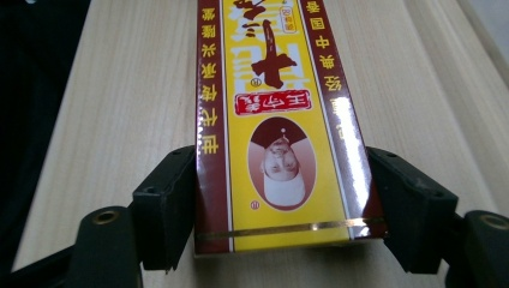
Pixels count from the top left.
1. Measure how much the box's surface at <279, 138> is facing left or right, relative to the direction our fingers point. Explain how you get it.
Normal (right, down, forward): (-0.01, -0.37, -0.93)
Fingers: (-0.01, -0.31, 0.95)
Result: 1° left
